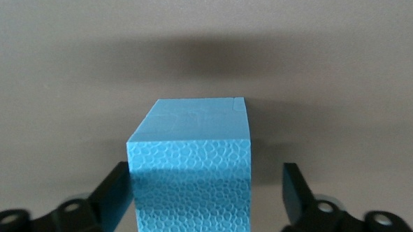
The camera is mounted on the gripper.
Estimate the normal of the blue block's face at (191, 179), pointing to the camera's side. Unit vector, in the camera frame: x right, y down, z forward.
x=-0.07, y=0.37, z=-0.92
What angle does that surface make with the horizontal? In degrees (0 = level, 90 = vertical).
3°.
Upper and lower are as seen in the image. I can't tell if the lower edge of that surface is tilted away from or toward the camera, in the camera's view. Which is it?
Away.
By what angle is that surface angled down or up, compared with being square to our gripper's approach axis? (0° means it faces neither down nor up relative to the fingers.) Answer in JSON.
{"direction": "down", "degrees": 7}
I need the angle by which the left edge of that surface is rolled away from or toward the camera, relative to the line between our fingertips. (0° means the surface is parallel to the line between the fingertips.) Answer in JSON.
{"direction": "none", "degrees": 0}
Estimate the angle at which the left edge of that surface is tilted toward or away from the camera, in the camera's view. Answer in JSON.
{"direction": "away", "degrees": 8}
